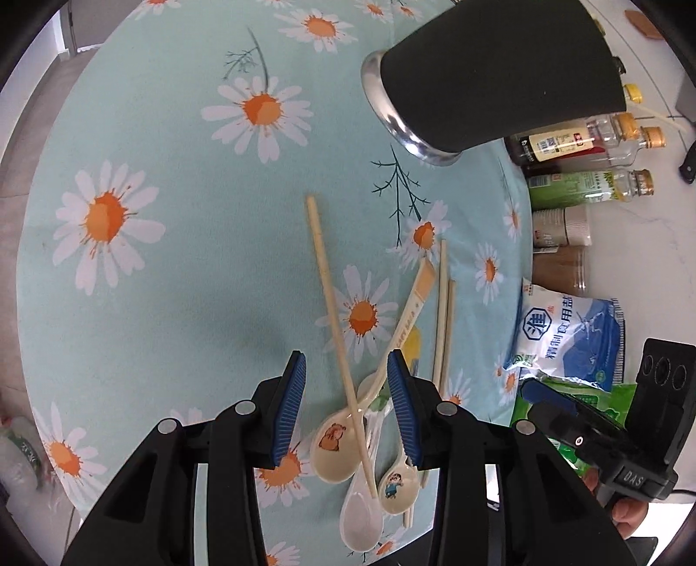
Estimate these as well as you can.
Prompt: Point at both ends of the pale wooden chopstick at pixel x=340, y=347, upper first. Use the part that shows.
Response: x=309, y=194 and x=375, y=498

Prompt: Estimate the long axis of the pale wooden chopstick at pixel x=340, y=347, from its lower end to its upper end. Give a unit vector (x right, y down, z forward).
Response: (-0.19, -0.98, -0.07)

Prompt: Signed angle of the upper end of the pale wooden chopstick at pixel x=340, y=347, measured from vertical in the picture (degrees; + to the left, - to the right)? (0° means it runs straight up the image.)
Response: 12

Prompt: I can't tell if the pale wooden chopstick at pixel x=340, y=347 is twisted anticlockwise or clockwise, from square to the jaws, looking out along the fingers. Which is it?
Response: anticlockwise

